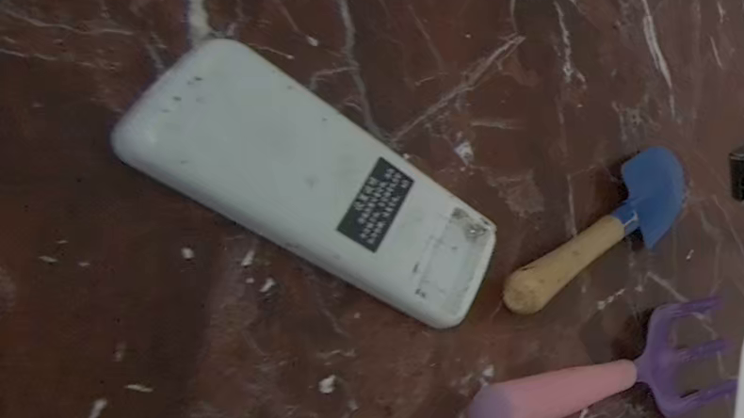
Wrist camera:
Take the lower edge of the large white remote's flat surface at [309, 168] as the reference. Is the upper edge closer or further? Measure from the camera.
Further
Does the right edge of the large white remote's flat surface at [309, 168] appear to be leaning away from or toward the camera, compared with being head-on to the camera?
Away from the camera
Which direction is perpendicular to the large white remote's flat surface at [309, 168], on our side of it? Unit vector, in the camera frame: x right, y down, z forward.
(0.56, -0.23, -0.80)
